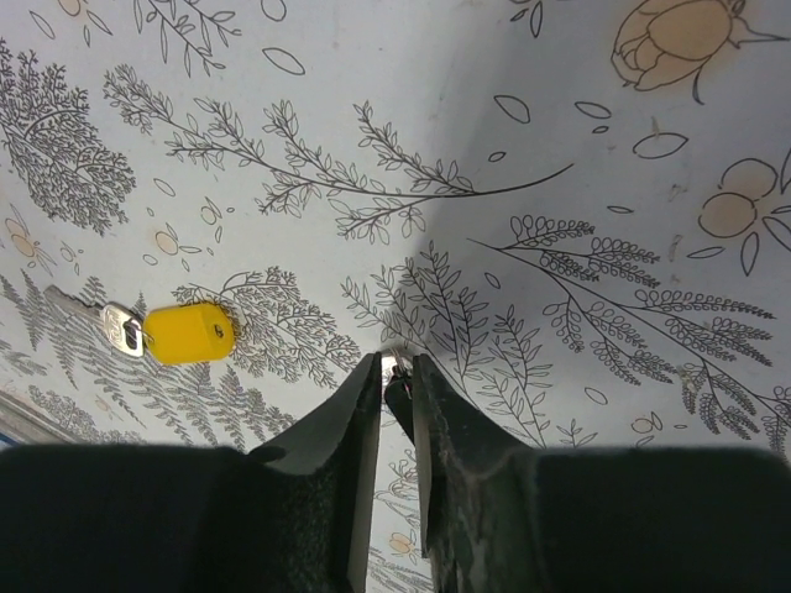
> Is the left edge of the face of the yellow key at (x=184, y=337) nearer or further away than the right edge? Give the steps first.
Normal (right, down, forward): [-0.43, 0.26, -0.87]
Result: Further away
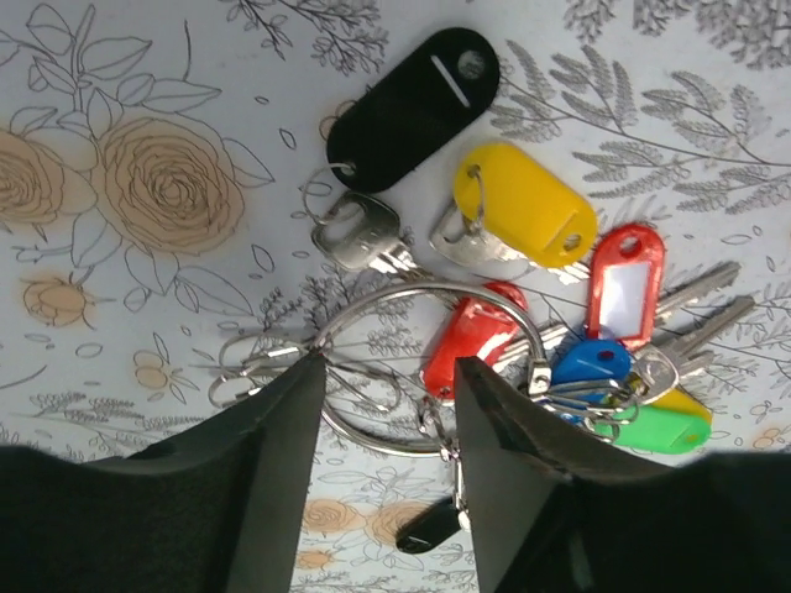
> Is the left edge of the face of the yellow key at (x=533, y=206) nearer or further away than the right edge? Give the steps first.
Normal (right, down, forward): [0.14, 0.52, -0.85]
Result: Nearer
